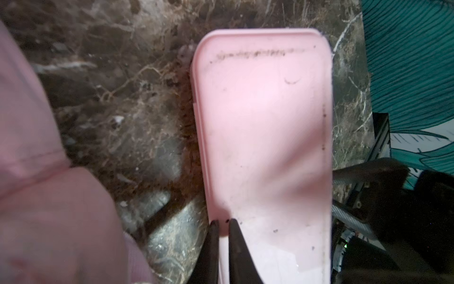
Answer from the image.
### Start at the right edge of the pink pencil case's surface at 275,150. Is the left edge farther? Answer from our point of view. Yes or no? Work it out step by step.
Normal (right, down, forward): x=0.26, y=0.17, z=-0.95
Result: No.

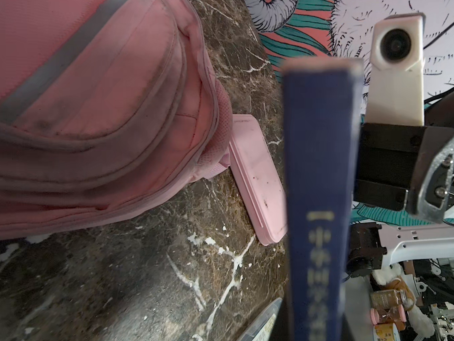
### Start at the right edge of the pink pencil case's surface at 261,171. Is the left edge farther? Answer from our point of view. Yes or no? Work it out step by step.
Normal (right, down, forward): x=0.69, y=-0.31, z=-0.65
Result: No.

